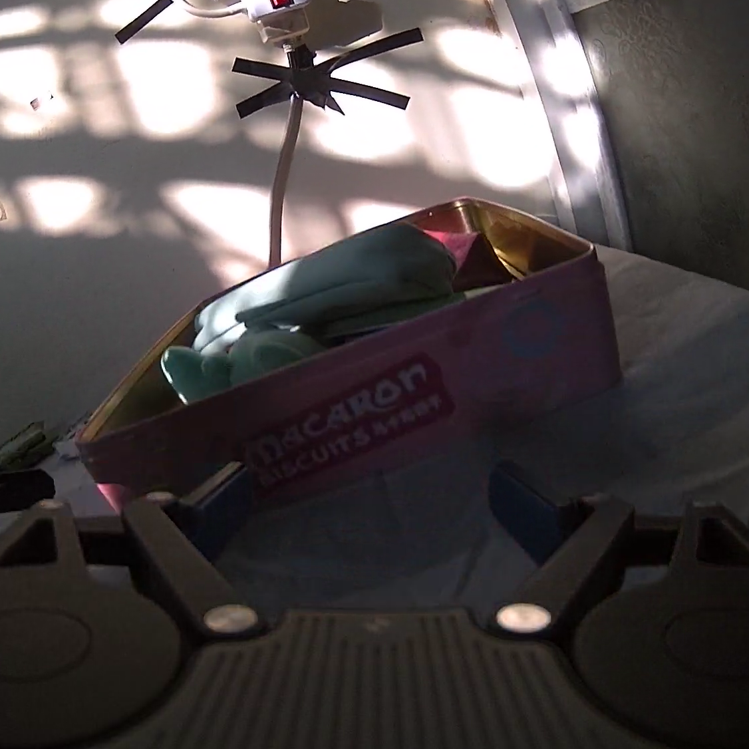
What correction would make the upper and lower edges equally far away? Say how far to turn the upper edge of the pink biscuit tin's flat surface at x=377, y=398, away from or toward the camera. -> Turn it away from the camera by 29°
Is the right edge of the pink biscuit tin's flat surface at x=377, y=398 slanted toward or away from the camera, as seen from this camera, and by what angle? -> Away from the camera by 4°
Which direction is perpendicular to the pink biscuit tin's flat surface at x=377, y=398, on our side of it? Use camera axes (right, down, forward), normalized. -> x=0.06, y=0.44, z=-0.90
